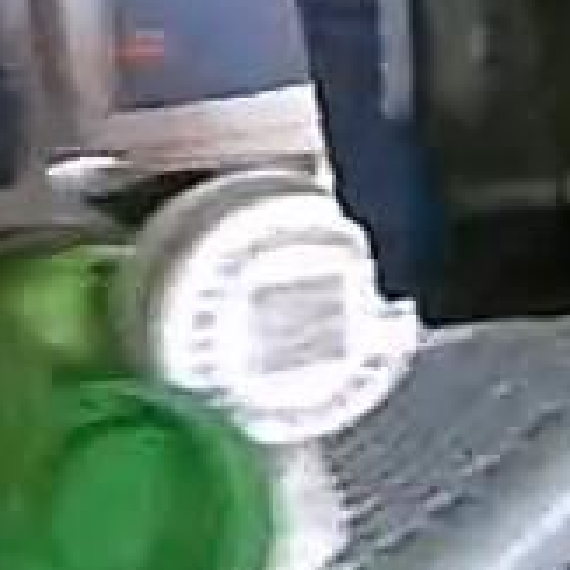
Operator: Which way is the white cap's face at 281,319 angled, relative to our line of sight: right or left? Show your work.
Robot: Normal (right, down, forward): x=0.36, y=0.34, z=-0.87
Result: Right
